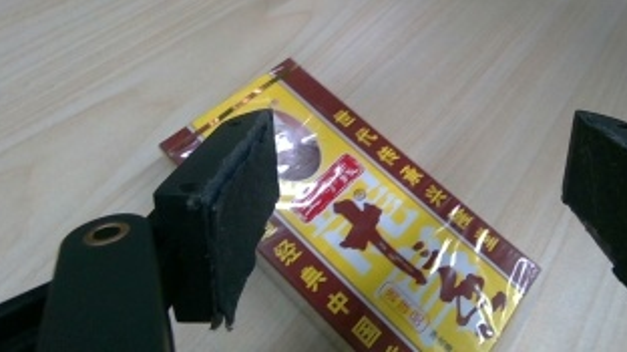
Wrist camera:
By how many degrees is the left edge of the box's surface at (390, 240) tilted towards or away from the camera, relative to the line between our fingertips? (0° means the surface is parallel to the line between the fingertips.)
towards the camera by 9°
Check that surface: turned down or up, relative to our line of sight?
up
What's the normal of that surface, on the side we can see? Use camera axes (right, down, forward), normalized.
(0.03, -0.44, -0.90)
